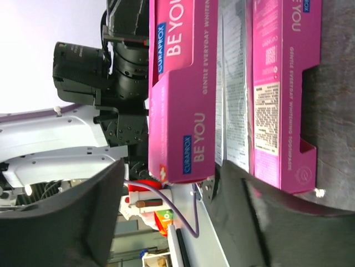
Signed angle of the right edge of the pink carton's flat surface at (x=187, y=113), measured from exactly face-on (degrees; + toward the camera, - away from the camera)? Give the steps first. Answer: Normal (right, down, forward): [0.25, 0.07, -0.96]
Result: -17
